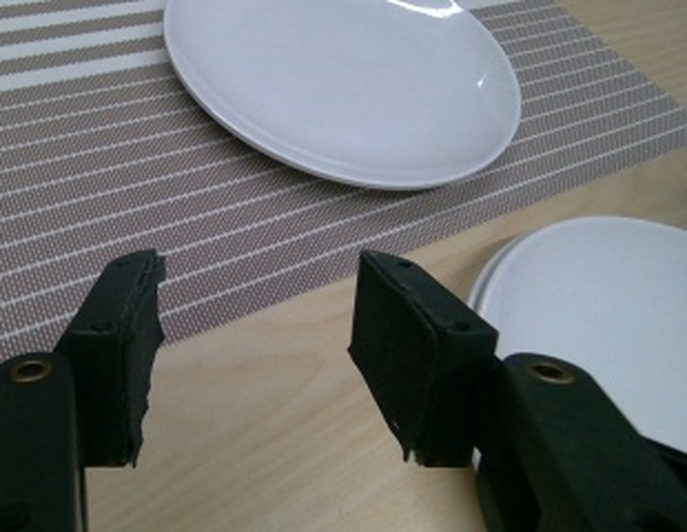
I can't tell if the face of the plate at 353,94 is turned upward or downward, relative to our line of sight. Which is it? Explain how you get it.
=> Normal (right, down, forward): x=0.36, y=-0.49, z=-0.79
Result: Up.
